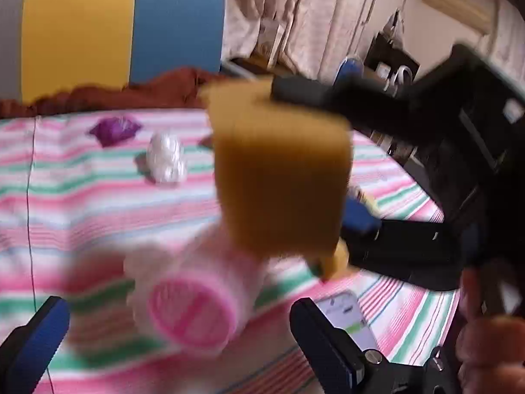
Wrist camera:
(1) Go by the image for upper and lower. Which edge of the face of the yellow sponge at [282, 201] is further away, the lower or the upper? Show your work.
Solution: Normal (right, down, forward): [0.05, 0.57, -0.82]
Result: lower
